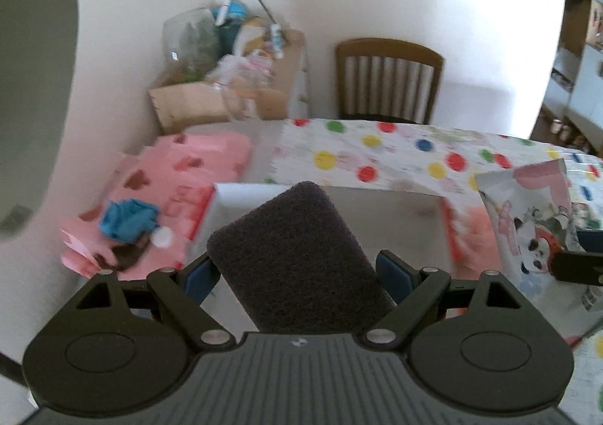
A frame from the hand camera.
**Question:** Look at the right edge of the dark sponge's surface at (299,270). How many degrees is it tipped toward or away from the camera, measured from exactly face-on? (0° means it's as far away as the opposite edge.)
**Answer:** 5° away from the camera

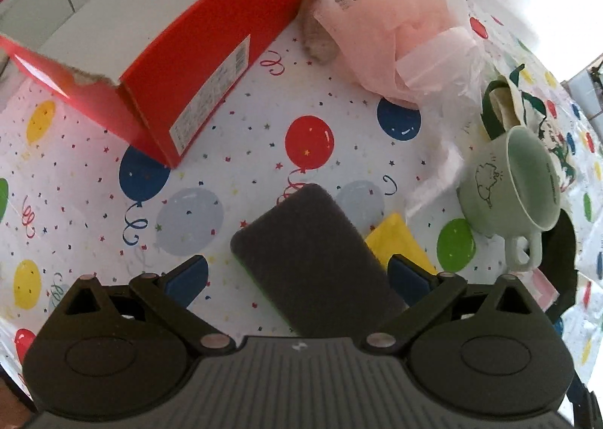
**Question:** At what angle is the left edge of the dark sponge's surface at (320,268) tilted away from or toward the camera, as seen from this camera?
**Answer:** 15° toward the camera

